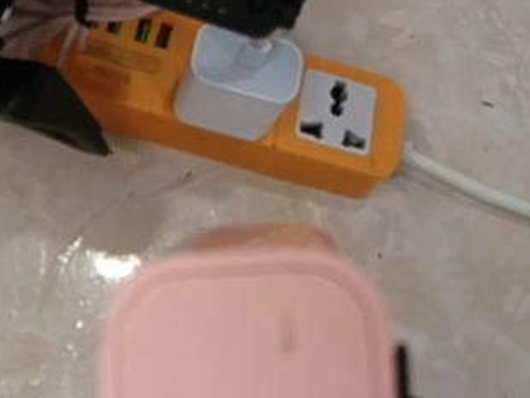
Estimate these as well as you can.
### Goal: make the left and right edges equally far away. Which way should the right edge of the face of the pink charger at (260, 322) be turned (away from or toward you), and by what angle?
turn it 1 degree away from me

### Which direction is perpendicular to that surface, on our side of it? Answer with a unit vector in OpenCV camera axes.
[-0.01, -0.16, -0.99]

